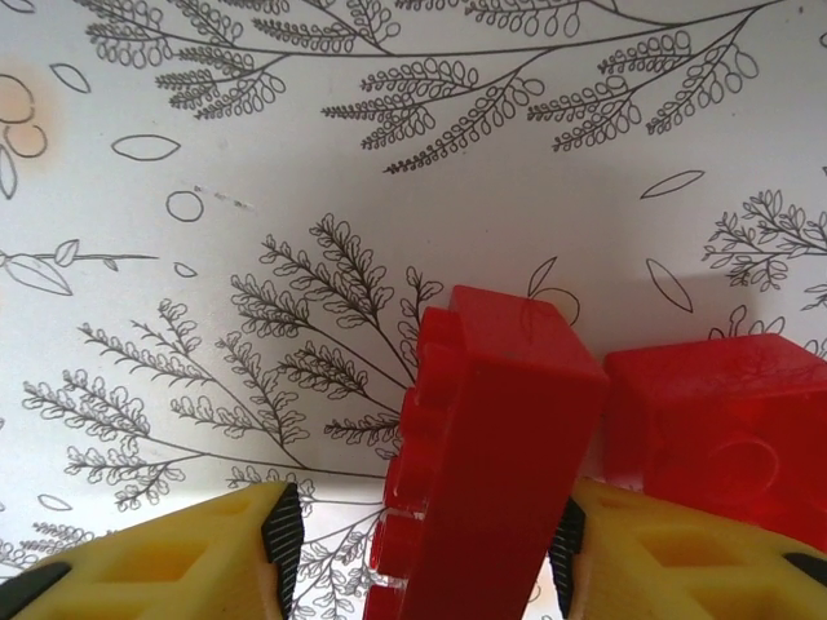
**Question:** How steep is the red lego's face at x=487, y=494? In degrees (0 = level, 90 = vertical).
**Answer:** 3°

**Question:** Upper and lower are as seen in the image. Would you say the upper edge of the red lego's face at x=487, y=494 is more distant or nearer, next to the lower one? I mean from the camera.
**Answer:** nearer

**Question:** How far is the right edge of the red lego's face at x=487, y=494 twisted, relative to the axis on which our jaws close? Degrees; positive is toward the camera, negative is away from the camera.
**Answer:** 3

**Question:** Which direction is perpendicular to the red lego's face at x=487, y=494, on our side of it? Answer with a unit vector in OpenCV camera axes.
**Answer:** [-0.05, 0.35, -0.94]

